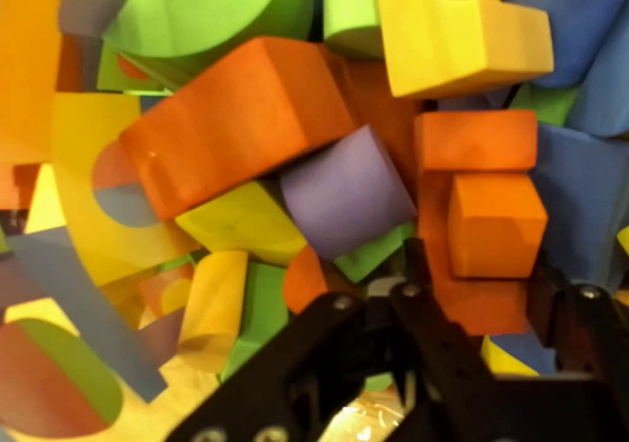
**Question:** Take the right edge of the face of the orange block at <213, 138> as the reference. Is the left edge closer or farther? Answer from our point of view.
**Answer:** Farther

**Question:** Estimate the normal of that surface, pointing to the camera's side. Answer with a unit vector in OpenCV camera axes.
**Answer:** x=-0.51, y=0.24, z=-0.83

